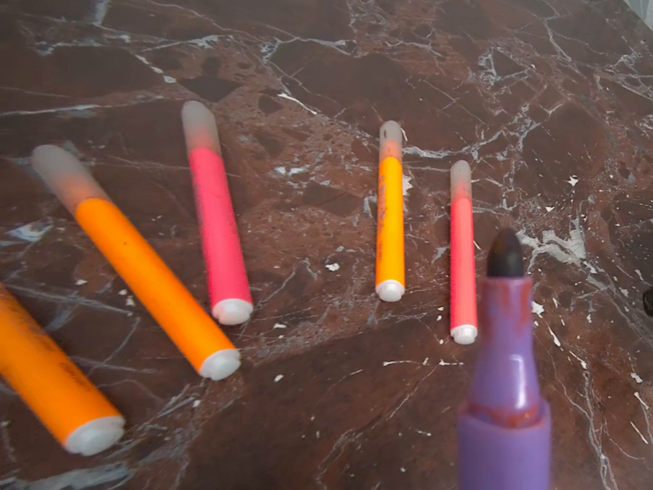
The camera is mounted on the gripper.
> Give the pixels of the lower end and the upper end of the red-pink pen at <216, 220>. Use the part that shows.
<234, 324> and <196, 101>
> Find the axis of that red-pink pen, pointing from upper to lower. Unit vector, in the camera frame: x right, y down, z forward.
(0.19, 0.76, -0.62)
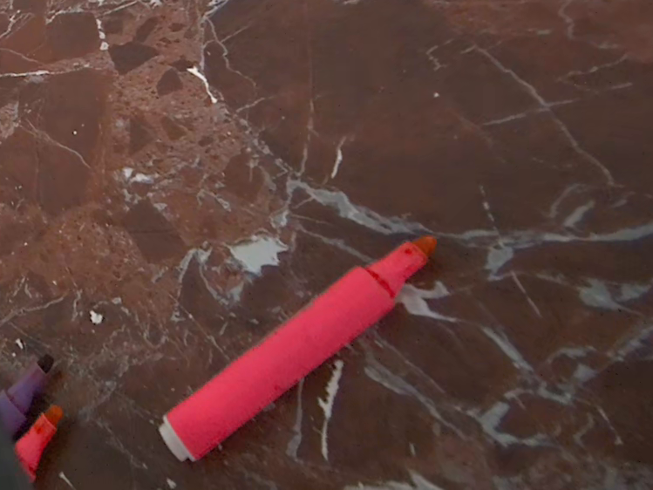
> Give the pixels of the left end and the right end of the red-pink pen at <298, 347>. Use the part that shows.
<170, 449> and <435, 238>
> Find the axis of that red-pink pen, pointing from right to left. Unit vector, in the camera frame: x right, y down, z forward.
(-0.72, 0.67, -0.17)
